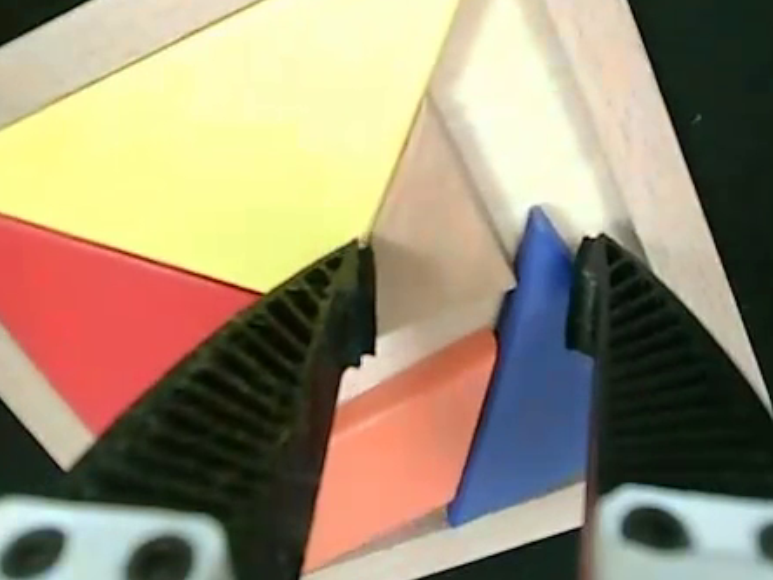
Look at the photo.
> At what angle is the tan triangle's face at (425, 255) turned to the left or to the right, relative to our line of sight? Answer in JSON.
{"direction": "none", "degrees": 0}
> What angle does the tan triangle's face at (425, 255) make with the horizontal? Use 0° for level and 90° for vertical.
1°.
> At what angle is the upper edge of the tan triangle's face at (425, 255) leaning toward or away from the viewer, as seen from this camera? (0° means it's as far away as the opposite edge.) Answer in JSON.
{"direction": "toward", "degrees": 32}
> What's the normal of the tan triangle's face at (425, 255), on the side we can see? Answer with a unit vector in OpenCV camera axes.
x=-0.05, y=0.57, z=-0.82
